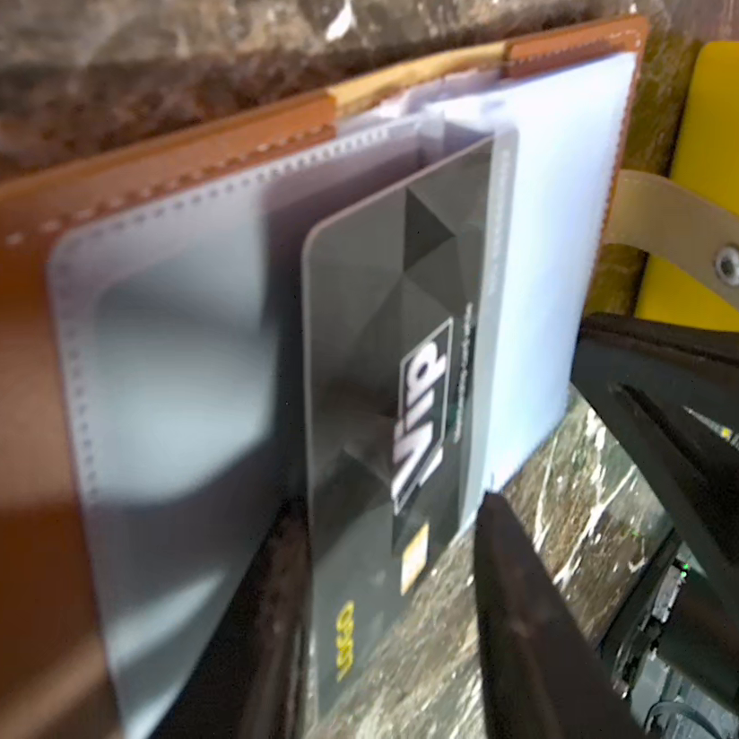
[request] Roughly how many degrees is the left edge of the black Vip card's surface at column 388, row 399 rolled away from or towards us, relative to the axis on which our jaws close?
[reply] 50° towards us.
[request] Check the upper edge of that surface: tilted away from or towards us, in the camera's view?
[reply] Towards us.
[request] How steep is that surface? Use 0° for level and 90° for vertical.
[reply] 4°.
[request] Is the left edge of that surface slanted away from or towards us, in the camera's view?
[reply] Towards us.
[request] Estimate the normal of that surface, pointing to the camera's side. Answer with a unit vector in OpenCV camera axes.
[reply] [0.76, 0.41, -0.51]
